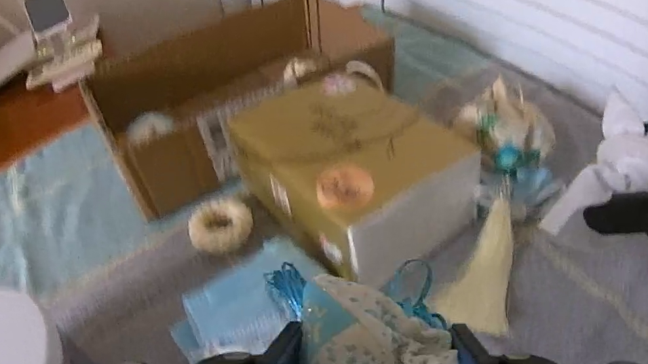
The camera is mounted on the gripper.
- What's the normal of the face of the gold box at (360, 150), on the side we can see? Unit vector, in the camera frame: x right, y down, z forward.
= [-0.11, -0.73, -0.67]
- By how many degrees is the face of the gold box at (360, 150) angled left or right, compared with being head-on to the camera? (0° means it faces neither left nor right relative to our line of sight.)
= left by 5 degrees
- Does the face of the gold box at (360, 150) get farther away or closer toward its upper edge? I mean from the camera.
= farther away
